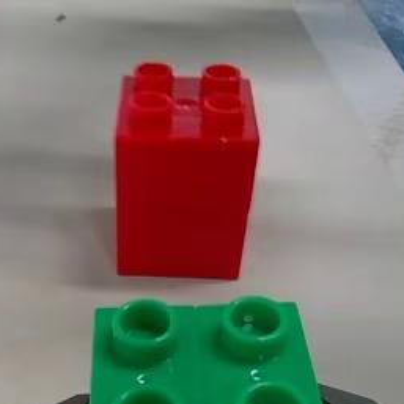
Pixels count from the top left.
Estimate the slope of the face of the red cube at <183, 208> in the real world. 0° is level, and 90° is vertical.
87 degrees
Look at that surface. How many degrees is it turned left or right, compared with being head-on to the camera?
3 degrees right
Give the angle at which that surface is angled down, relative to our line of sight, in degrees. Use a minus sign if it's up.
30
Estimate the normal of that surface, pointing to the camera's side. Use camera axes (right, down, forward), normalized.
x=0.06, y=0.49, z=-0.87
